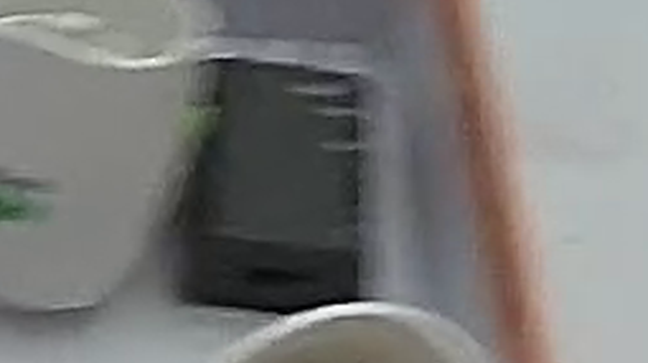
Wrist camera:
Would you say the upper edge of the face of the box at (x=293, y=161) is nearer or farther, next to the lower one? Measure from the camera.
farther
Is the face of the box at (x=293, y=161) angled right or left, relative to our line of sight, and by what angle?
right by 18°
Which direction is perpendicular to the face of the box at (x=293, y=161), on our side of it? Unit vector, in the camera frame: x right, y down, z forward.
(0.27, -0.58, -0.77)
